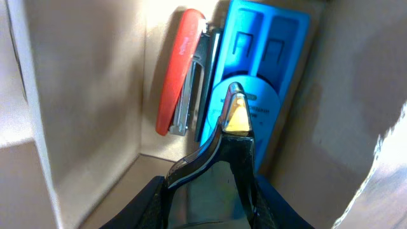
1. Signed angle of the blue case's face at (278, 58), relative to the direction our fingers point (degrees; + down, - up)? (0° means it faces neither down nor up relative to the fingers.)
-12
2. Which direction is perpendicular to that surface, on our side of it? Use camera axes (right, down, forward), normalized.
[-0.14, 0.23, -0.96]
